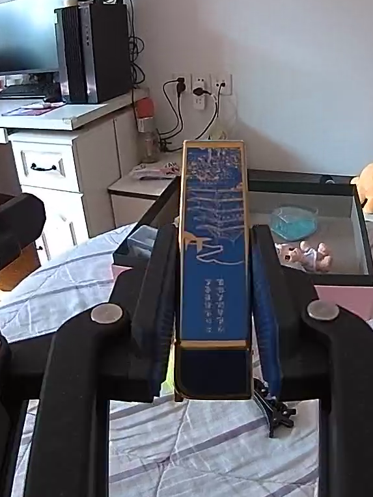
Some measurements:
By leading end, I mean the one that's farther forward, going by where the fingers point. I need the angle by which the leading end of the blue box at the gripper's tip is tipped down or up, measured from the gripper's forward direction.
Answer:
33 degrees up
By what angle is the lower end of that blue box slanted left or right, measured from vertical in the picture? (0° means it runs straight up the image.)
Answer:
1 degree right
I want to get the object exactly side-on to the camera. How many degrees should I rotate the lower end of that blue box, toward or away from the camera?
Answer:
turn it 26 degrees away from the camera
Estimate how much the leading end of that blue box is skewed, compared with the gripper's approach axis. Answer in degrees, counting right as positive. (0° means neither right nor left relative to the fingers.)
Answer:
-1
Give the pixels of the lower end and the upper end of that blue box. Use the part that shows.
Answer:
column 216, row 400 and column 212, row 141
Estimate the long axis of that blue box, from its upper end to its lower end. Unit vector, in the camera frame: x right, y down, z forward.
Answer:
(-0.02, 0.89, -0.45)
